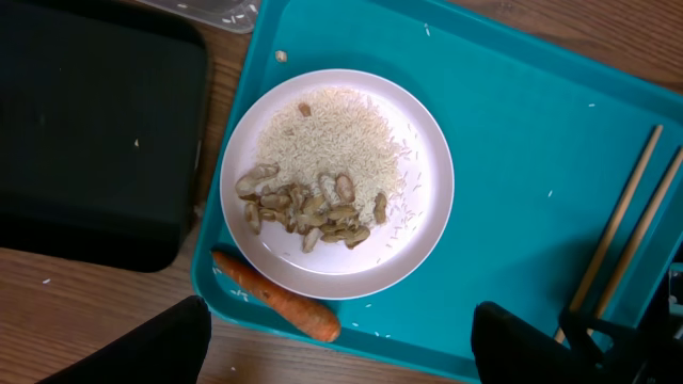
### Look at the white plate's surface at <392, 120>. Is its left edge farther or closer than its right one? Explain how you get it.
Normal (right, down, forward): (0.07, 0.22, -0.97)
Result: Closer

